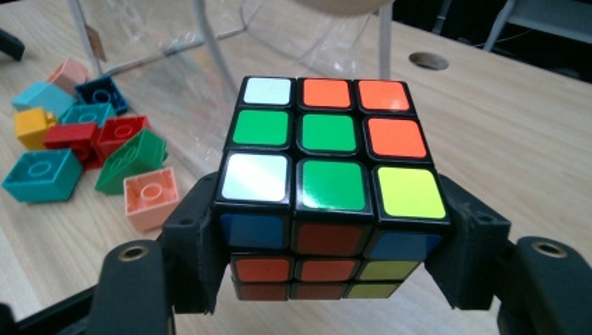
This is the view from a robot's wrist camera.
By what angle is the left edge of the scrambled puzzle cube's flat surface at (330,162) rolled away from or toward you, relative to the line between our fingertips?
3° toward me.
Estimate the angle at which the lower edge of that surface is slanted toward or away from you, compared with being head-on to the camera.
38° toward me.
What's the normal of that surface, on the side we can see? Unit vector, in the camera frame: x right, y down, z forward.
[0.05, -0.60, -0.80]
